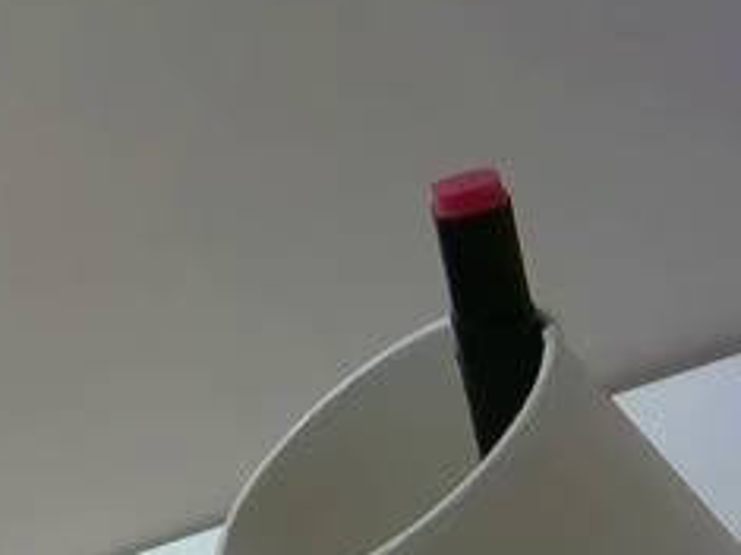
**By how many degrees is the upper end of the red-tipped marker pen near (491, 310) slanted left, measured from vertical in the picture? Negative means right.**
9

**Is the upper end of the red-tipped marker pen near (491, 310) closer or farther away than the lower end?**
closer

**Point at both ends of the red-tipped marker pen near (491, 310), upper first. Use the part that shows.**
(468, 171) and (513, 450)

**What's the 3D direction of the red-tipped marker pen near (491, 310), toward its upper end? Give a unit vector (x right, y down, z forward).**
[-0.18, -0.93, -0.33]

